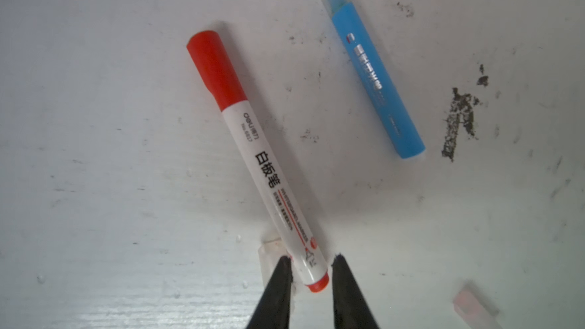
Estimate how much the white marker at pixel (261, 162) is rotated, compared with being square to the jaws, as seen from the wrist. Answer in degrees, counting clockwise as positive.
-28
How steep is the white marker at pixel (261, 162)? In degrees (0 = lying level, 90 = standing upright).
1 degree
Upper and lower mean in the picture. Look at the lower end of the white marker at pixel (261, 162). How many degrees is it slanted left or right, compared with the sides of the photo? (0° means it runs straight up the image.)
26 degrees right
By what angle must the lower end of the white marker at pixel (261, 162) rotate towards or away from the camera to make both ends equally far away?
turn it 3 degrees towards the camera
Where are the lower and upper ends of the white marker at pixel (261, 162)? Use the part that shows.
(323, 290) and (198, 32)
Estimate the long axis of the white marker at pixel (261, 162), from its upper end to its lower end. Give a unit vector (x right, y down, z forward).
[0.45, 0.88, 0.11]
